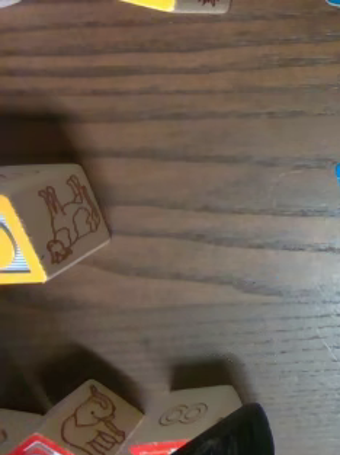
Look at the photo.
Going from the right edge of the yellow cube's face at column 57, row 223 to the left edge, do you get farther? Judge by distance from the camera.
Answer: no
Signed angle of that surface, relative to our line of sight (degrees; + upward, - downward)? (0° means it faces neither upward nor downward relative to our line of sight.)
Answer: 5
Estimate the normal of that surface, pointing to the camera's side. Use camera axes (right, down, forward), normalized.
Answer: (0.84, -0.05, -0.55)
